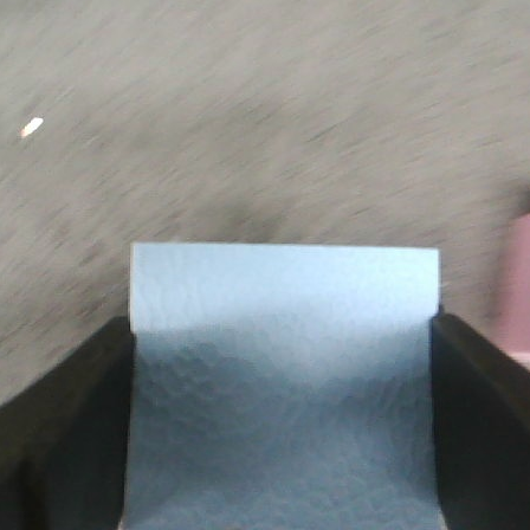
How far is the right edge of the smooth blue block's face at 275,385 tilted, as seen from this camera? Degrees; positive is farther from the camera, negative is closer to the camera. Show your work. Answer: Normal (right, down, forward): (0.04, -0.06, -1.00)
Result: 3
